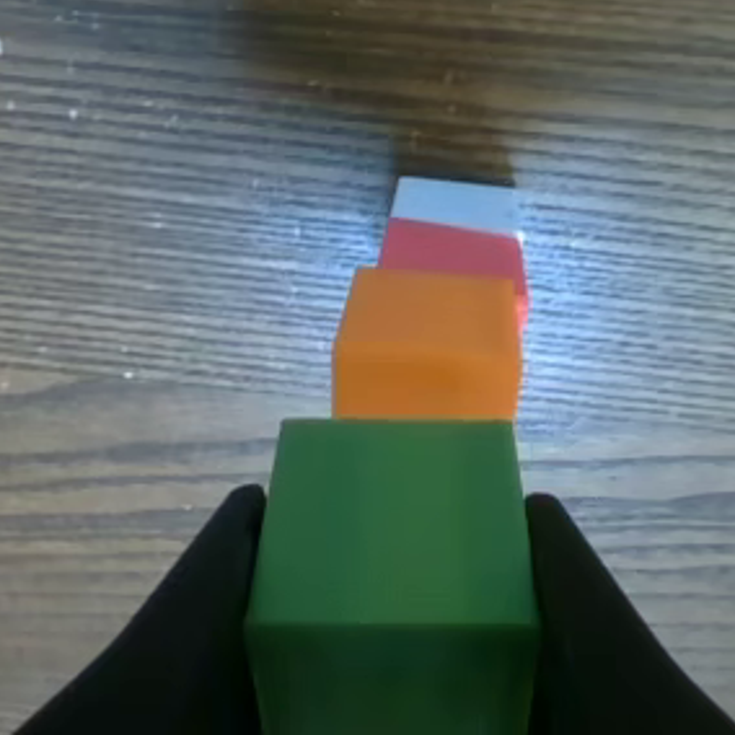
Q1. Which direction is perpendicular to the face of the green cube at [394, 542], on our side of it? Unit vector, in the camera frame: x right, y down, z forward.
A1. (-0.05, -0.70, -0.71)

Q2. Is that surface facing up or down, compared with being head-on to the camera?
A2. up

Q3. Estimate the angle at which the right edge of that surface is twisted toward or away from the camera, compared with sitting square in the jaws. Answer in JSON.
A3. {"direction": "toward", "degrees": 2}

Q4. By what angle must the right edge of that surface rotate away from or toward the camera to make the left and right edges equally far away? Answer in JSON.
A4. {"turn": "away", "degrees": 2}

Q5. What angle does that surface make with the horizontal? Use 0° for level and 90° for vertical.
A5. 74°

